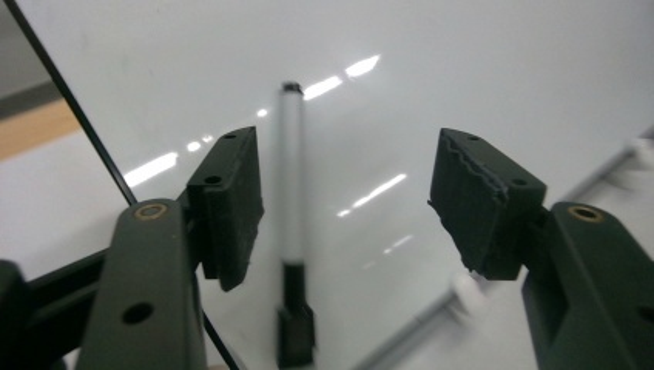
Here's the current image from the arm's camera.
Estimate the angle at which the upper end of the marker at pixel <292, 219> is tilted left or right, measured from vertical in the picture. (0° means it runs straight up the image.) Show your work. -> Ends: upper <290, 82>; lower <295, 366>
Result: 1 degree left
